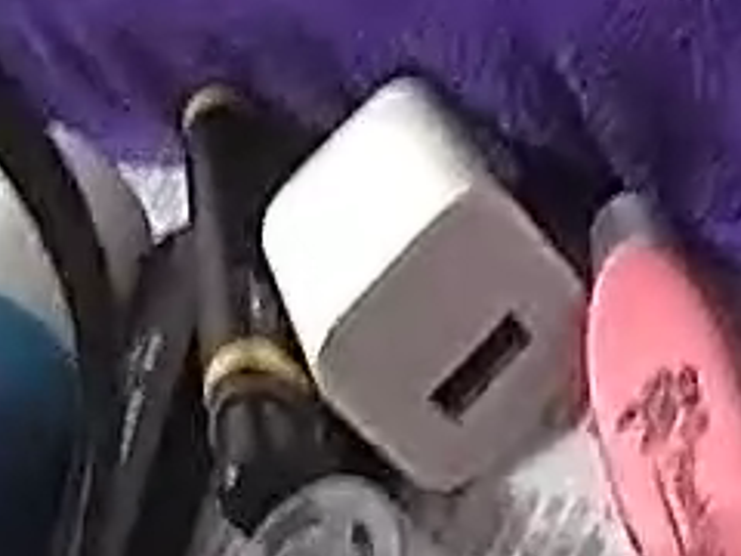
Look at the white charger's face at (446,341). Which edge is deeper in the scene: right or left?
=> right
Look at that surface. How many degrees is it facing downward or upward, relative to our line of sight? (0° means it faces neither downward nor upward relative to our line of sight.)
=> 28° down
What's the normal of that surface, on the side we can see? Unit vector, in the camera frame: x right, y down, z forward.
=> [0.23, 0.42, -0.88]
